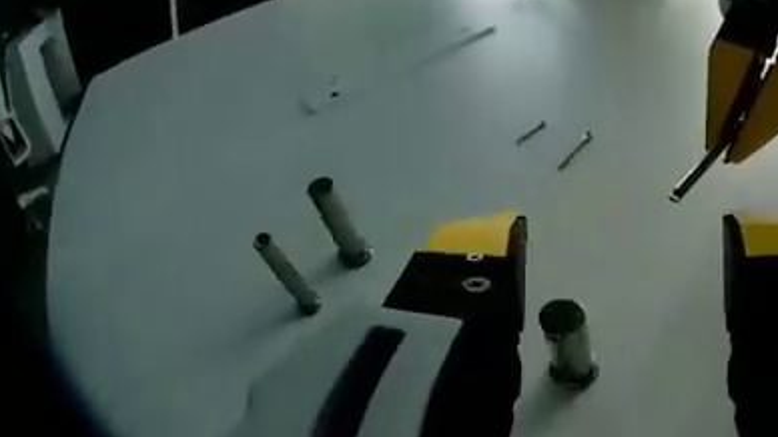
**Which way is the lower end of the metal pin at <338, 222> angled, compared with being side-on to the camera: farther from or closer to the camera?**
Farther from the camera.

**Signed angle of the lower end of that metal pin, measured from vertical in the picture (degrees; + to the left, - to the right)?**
-29

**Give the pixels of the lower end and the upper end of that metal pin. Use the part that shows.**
<363, 264> and <315, 179>

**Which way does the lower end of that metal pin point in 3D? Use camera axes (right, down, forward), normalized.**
[0.30, 0.68, 0.67]

